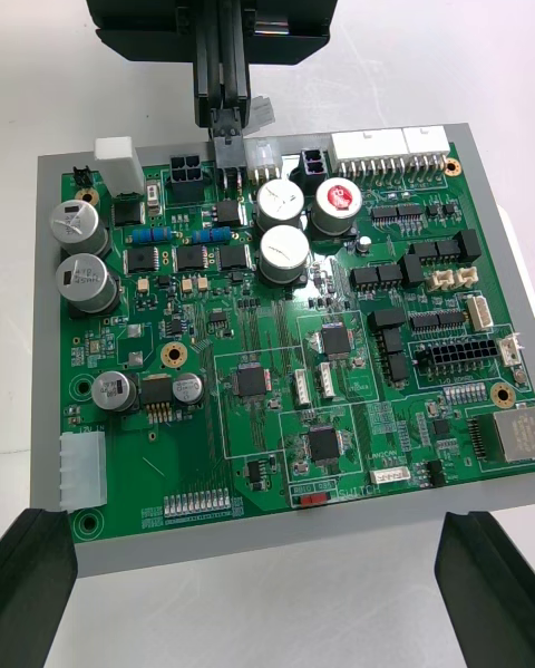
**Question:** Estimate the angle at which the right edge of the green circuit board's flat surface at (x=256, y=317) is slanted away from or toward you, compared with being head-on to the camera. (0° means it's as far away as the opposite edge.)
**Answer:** Away by 3 degrees

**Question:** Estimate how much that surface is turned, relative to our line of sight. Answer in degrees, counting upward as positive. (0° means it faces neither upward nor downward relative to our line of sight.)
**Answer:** 17

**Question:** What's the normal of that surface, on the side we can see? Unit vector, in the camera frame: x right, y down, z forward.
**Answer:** x=0.07, y=-0.25, z=-0.97

